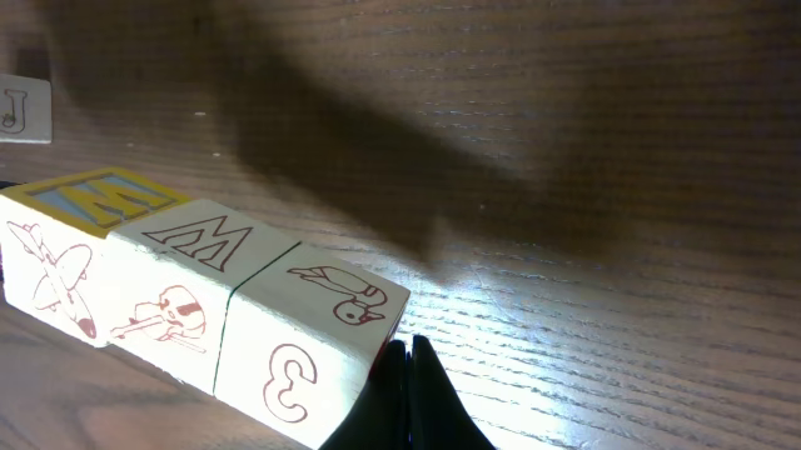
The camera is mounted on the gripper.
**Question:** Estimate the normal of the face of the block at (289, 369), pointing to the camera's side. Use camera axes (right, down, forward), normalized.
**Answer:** [-0.24, 0.25, -0.94]

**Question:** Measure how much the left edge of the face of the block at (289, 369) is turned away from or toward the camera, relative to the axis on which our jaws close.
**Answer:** Away by 14°.

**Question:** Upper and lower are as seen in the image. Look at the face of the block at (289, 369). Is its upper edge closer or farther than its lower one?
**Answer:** Closer.

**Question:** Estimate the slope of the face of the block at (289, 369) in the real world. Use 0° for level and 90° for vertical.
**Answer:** 9°.

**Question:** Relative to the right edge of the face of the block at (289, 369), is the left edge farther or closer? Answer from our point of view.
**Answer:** Farther.

